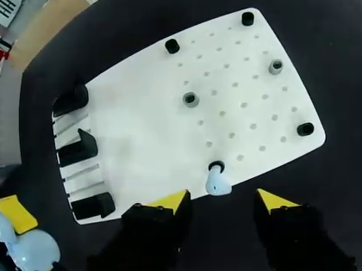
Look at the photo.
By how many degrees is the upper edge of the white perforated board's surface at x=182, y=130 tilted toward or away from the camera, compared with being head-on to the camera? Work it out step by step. Normal (right, down, forward): x=-0.29, y=-0.07, z=-0.95
Result: Away from the camera by 6 degrees.
